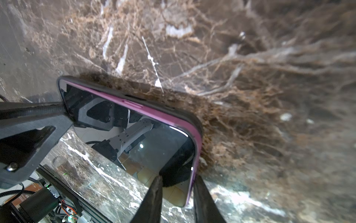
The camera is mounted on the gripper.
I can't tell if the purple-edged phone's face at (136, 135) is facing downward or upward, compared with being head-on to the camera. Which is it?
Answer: Down.
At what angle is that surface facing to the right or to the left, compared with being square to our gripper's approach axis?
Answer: 27 deg left.
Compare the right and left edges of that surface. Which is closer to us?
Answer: Right.
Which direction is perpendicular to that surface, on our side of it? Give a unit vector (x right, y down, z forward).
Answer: (-0.44, 0.40, -0.80)
